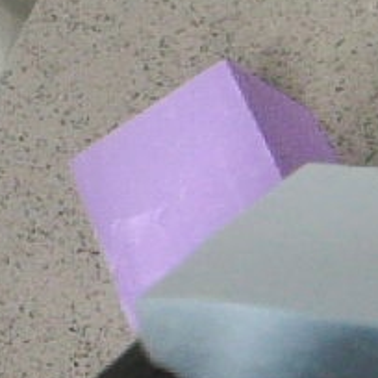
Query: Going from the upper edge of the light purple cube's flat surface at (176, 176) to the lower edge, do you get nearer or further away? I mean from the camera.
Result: Nearer
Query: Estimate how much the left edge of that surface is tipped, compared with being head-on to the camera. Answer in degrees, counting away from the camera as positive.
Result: 33
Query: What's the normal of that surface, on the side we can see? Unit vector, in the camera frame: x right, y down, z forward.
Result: x=-0.52, y=-0.21, z=-0.83
